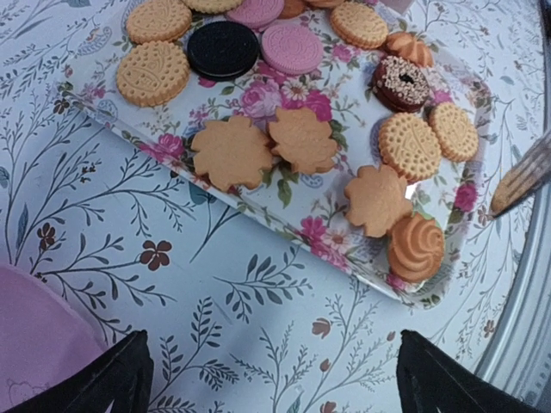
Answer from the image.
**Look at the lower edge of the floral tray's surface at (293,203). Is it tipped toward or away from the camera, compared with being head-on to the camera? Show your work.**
Normal (right, down, forward): (0.16, -0.16, -0.97)
Result: Toward.

